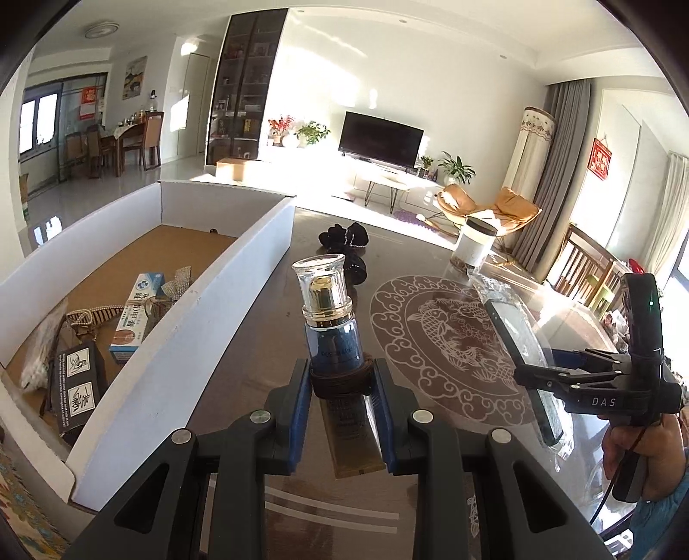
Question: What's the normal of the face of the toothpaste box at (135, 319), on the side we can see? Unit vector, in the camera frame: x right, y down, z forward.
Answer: [0.18, -0.85, -0.50]

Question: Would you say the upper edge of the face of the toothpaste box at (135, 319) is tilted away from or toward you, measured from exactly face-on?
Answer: away

